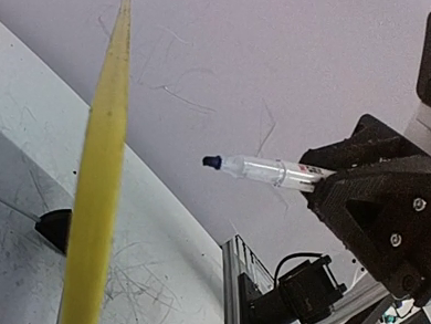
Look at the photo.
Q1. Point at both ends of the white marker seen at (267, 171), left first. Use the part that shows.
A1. (203, 161) and (331, 182)

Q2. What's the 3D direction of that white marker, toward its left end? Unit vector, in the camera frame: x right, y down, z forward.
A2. x=-0.83, y=-0.12, z=-0.55

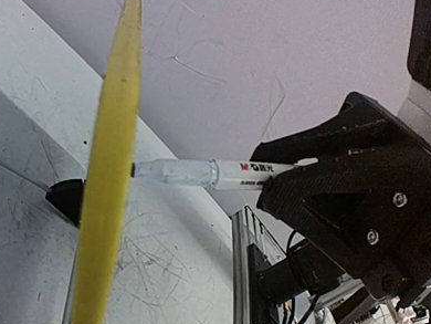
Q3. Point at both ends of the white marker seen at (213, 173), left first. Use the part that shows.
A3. (132, 170) and (295, 176)

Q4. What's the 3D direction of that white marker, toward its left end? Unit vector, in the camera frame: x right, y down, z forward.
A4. x=-0.90, y=-0.04, z=-0.43

